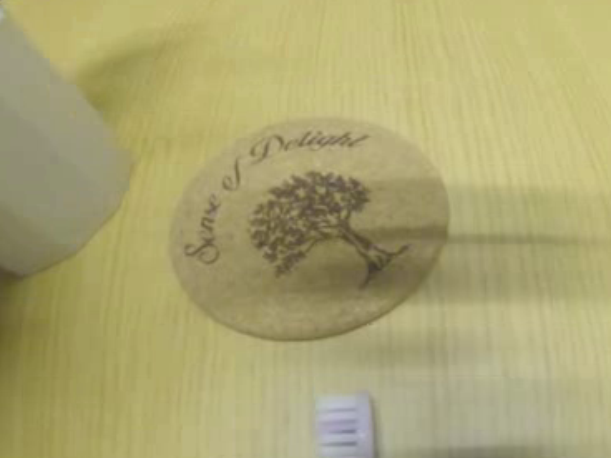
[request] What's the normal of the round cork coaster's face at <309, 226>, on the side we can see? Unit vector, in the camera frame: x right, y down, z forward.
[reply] [-0.16, -0.51, -0.85]
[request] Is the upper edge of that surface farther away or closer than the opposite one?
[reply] farther away
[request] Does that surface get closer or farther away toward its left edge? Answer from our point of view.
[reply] farther away
